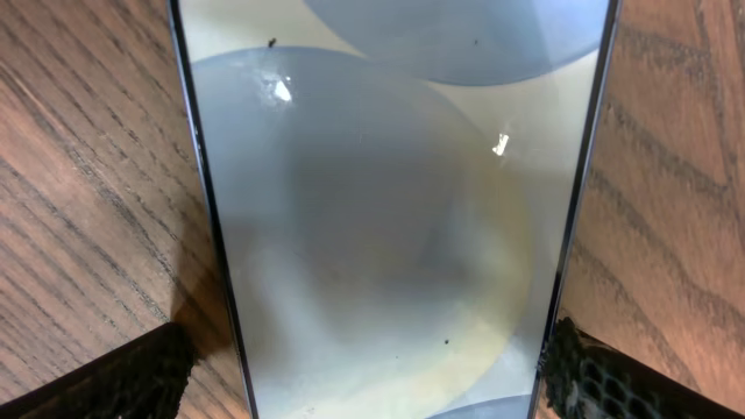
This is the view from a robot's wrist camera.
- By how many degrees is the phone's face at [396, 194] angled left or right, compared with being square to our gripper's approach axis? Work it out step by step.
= Normal (right, down, forward): x=0.02, y=0.35, z=-0.94
Fingers: x=0.01, y=-0.44, z=0.90
Result: 2° right
